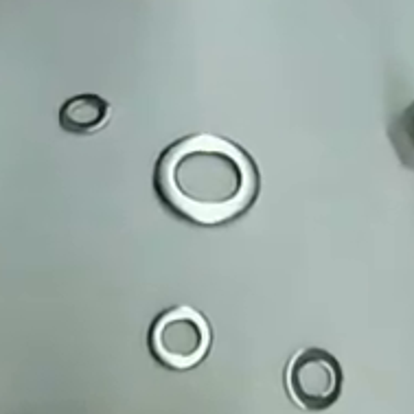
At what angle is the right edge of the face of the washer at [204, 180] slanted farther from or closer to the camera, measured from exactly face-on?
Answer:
7 degrees farther.
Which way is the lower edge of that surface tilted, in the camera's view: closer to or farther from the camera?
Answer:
Closer.
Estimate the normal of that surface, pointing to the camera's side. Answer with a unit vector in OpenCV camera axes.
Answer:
(0.11, -0.48, -0.87)
